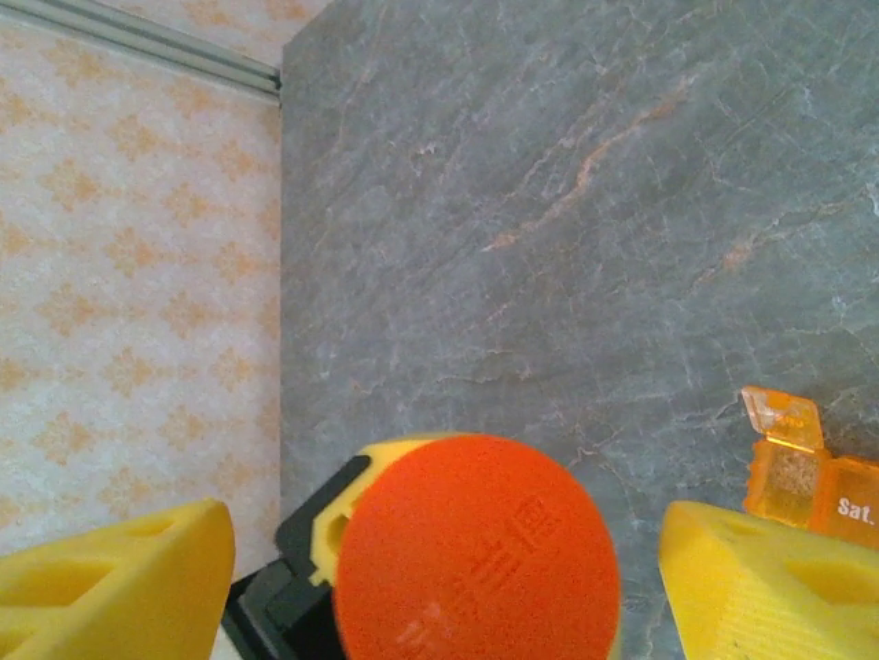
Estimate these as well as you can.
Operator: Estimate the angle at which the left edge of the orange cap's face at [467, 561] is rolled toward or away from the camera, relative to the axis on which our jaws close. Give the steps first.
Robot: Normal (right, down, forward): (-0.11, -0.35, -0.93)
Line between the fingertips: (1.00, 0.00, -0.01)
Result: 6° away
